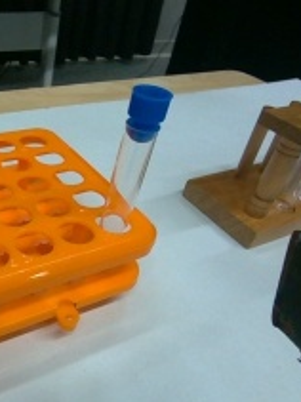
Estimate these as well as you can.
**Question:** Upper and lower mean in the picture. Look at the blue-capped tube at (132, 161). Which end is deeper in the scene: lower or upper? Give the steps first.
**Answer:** Ends: lower (111, 232); upper (154, 86)
Axis, upper to lower (right, down, forward): [-0.26, 0.78, 0.56]
Result: Lower

